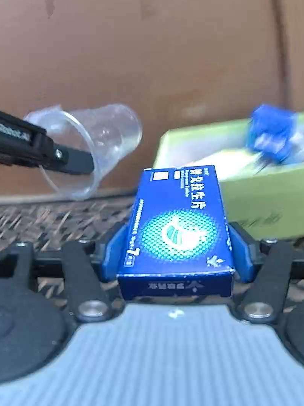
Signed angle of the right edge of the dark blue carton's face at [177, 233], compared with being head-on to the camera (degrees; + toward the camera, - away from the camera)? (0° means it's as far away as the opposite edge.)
8
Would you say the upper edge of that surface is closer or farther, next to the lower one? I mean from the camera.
Farther
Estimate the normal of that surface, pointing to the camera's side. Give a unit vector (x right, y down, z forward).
[-0.14, -0.78, -0.60]
